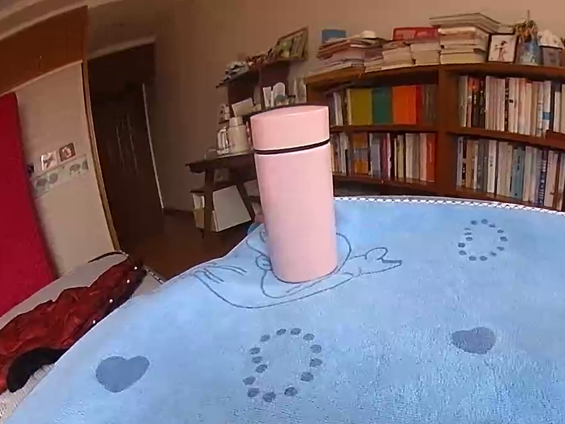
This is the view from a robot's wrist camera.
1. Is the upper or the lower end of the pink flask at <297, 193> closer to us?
upper
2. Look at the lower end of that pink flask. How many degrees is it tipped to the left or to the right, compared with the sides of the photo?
6 degrees right
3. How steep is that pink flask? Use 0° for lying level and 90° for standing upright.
86 degrees
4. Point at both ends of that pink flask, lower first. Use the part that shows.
<308, 281> and <289, 106>
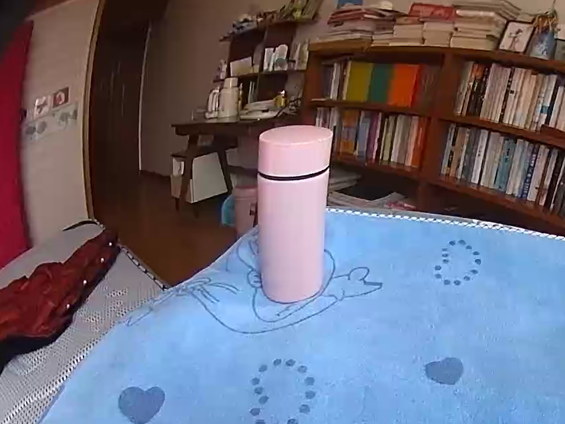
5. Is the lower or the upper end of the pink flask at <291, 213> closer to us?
upper
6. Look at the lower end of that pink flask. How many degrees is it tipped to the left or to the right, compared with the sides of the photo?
1 degree left
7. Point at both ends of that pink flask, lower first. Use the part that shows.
<293, 303> and <297, 125>
